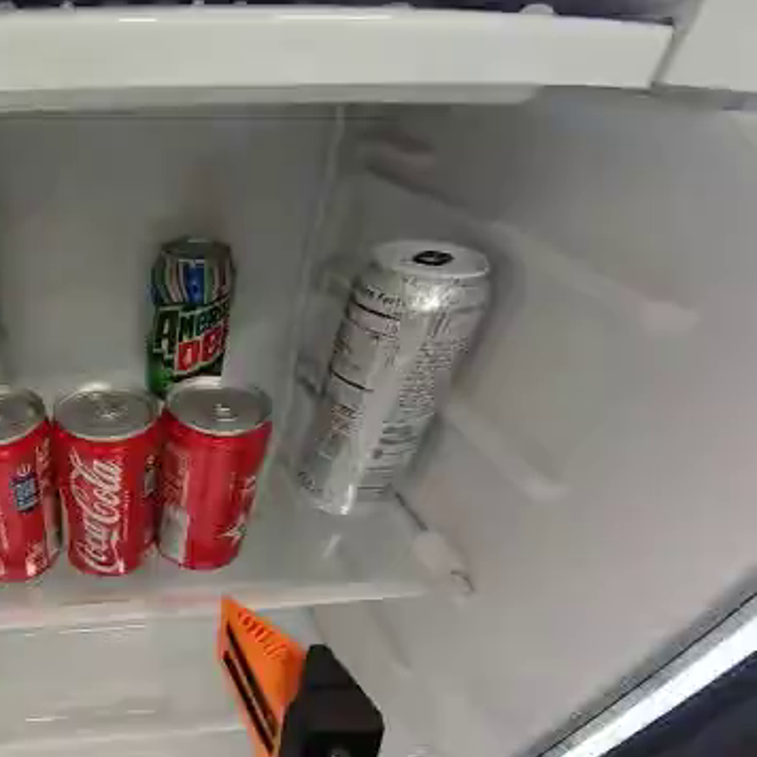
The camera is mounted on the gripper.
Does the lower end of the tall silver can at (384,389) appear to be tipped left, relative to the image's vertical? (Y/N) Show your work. Ends: lower (334,512); upper (442,242)
Result: Y
